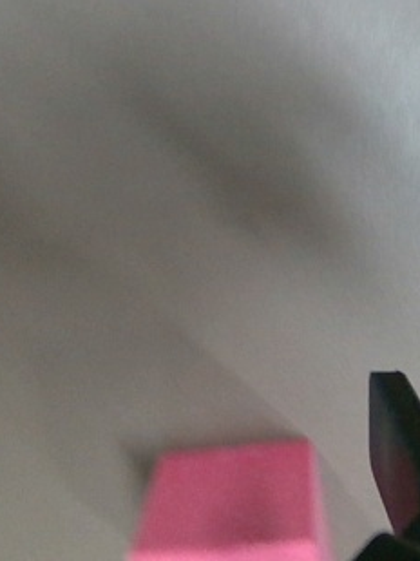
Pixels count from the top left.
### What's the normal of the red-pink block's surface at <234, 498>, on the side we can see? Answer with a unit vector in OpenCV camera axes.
x=-0.19, y=-0.94, z=-0.29

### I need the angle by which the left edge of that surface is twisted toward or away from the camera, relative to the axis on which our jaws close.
Away by 10 degrees.

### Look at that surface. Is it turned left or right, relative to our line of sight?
Left.

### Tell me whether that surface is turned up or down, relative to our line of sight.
Up.

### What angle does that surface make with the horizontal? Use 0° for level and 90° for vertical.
89 degrees.

